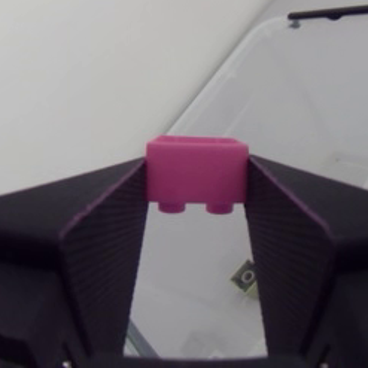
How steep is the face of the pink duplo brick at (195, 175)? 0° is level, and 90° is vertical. 61°
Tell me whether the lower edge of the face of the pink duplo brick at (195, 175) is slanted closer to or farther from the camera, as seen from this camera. farther from the camera
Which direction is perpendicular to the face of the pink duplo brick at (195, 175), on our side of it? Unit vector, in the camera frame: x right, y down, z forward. x=-0.03, y=0.21, z=-0.98
